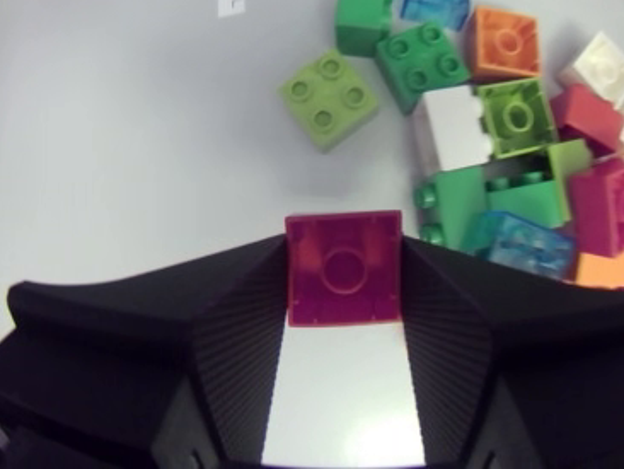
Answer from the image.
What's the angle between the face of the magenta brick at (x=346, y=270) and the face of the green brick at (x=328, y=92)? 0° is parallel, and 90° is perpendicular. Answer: 12 deg
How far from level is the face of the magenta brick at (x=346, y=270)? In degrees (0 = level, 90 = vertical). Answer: 10 deg
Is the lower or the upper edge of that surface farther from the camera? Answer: lower
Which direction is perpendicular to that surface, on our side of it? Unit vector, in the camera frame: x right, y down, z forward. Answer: [-0.12, 0.20, -0.97]
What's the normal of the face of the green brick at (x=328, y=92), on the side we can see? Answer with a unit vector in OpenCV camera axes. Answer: [-0.10, 0.00, -0.99]
